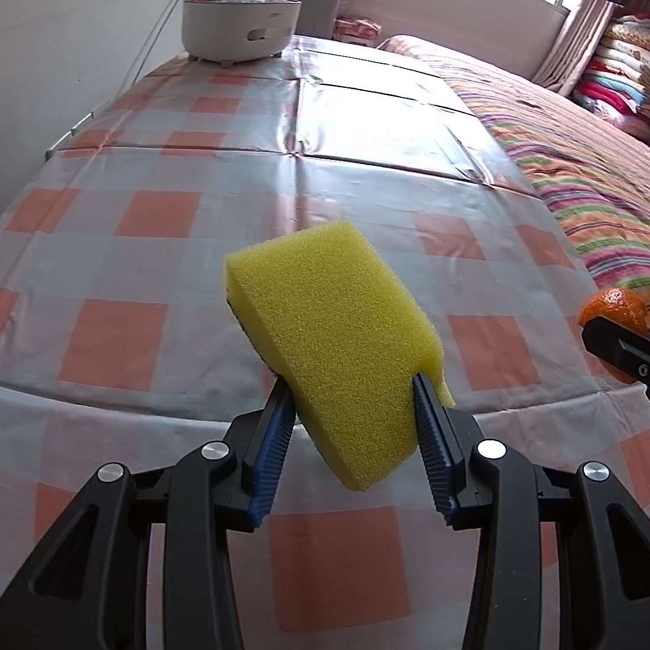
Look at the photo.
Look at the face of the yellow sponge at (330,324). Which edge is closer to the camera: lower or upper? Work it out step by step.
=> Normal (right, down, forward): (0.24, -0.42, -0.87)
Result: The lower edge.
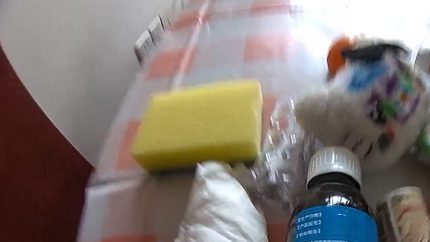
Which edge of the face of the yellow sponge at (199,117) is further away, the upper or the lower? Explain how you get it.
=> Normal (right, down, forward): (-0.24, -0.68, -0.69)
Result: The upper edge.
